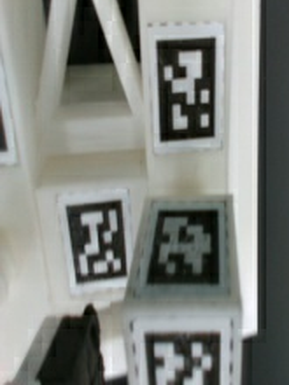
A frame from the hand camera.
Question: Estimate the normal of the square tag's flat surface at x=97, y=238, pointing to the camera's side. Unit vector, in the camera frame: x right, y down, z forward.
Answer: (-0.06, 0.46, -0.89)

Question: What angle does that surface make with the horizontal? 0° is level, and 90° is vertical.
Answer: 1°

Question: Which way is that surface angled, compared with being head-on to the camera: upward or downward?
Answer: Down

